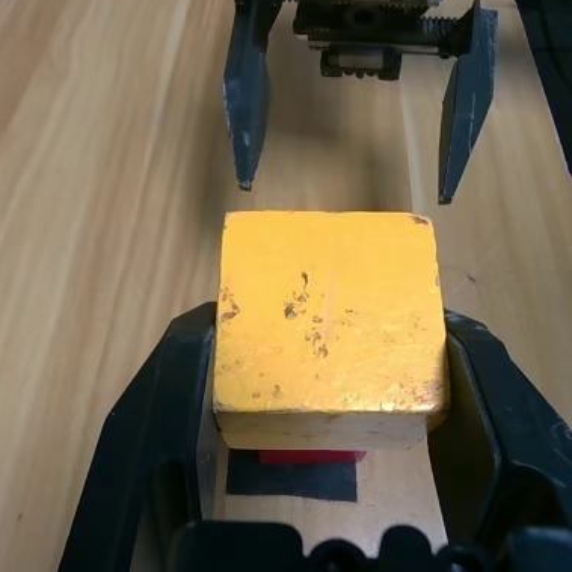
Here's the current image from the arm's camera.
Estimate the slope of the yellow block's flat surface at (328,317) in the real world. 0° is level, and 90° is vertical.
13 degrees.

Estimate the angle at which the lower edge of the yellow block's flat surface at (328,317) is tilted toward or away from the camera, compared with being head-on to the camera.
20 degrees toward.

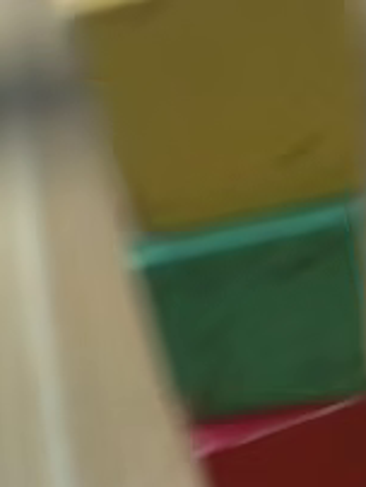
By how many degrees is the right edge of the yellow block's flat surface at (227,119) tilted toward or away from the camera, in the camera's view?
7 degrees away.

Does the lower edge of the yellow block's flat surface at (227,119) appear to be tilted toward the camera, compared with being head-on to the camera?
No.

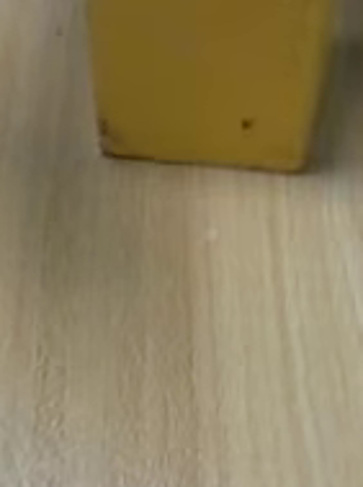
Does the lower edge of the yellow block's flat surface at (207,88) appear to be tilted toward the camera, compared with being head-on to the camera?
No.

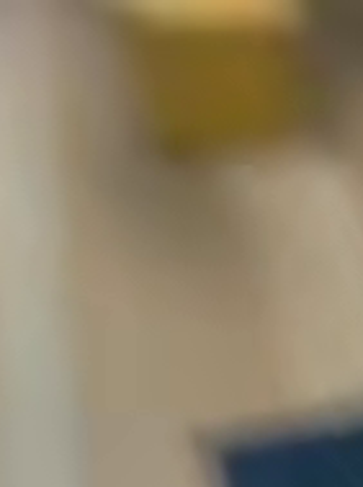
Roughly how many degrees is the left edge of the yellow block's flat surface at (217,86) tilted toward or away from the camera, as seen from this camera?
3 degrees away.

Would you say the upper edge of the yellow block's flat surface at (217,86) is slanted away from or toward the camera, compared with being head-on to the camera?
Toward.

